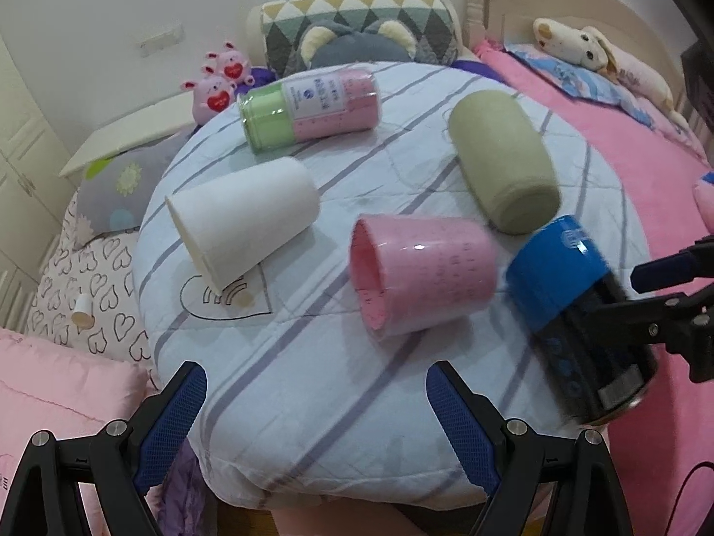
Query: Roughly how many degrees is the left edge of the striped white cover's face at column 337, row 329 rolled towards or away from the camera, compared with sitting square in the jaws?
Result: 9 degrees away from the camera.
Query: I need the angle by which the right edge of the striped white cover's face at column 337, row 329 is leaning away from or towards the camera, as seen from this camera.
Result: 5 degrees towards the camera.
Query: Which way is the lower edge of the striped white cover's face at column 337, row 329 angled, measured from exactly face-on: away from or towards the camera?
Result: Towards the camera.
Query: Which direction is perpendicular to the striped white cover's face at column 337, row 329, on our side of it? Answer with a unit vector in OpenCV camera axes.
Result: (-0.03, -0.55, -0.83)
